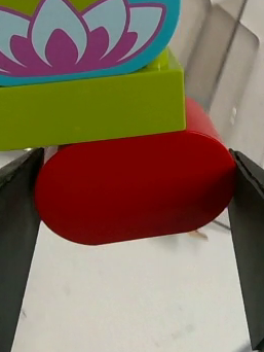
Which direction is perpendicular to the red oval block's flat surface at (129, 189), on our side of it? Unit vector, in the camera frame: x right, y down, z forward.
(0.08, 0.56, -0.82)
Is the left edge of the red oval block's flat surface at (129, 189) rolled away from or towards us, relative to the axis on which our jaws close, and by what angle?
Towards by 8°
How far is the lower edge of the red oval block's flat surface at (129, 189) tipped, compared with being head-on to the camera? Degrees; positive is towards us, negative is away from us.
-36
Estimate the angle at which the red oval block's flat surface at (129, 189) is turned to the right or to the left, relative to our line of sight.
Right by 6°
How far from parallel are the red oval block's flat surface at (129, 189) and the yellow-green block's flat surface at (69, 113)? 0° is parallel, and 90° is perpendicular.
3°
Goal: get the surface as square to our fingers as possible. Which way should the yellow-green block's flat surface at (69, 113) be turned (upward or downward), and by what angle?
Turn it down by 25°
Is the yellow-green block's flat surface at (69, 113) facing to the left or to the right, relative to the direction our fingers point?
Right
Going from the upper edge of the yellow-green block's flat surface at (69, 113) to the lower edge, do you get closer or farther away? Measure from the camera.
Farther away
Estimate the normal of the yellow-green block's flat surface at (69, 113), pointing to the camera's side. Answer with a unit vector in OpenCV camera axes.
(0.13, 0.56, -0.82)
